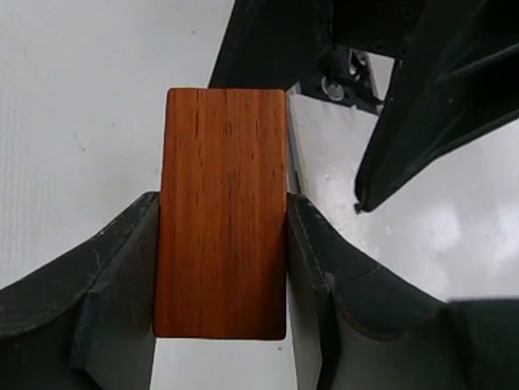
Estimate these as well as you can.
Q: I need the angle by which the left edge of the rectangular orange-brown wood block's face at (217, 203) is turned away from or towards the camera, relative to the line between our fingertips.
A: Away from the camera by 2 deg
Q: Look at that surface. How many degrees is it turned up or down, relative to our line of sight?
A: Up by 13 deg
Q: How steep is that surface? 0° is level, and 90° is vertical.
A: 38 deg
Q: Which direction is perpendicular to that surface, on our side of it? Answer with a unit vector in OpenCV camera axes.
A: (-0.01, -0.24, -0.97)
